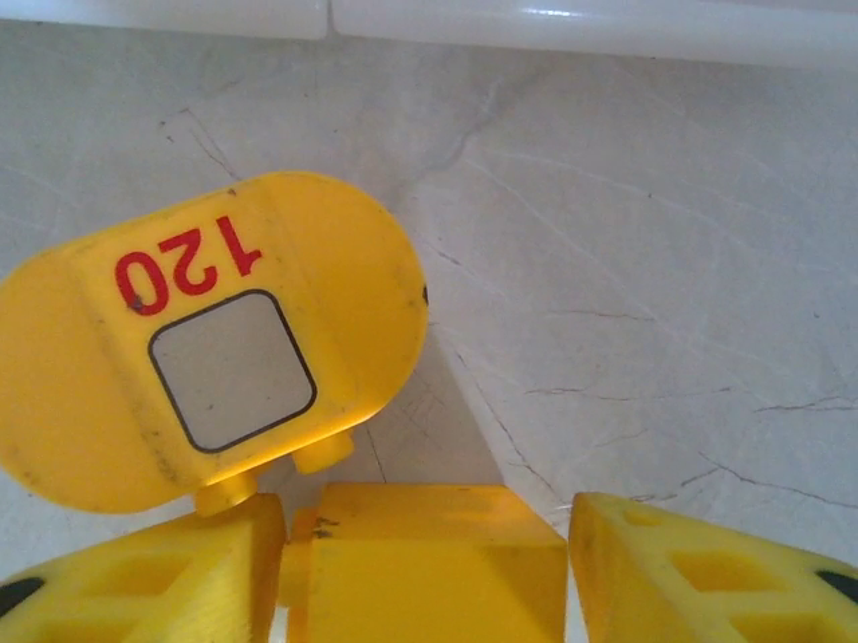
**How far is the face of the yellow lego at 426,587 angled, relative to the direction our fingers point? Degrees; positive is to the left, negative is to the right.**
-4

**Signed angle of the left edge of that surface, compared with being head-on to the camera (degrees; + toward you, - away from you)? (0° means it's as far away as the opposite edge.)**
4

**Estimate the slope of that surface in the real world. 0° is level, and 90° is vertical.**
5 degrees

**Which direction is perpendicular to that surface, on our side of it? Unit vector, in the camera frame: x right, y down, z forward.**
[0.07, -0.09, -0.99]

